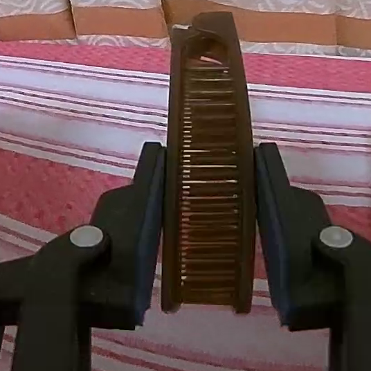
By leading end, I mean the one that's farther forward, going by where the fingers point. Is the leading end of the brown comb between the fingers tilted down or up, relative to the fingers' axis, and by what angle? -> 34 degrees up
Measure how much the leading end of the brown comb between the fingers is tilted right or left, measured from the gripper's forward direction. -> 1 degree left
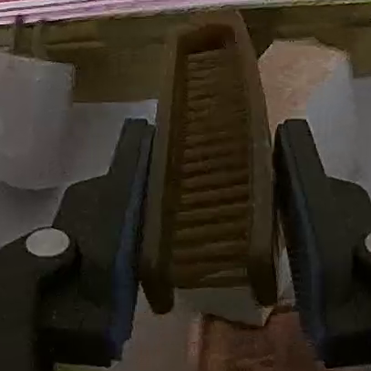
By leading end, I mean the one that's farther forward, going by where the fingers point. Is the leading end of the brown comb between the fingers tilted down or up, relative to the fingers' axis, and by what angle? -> 21 degrees up
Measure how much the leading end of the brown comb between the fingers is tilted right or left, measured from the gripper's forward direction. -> 1 degree left
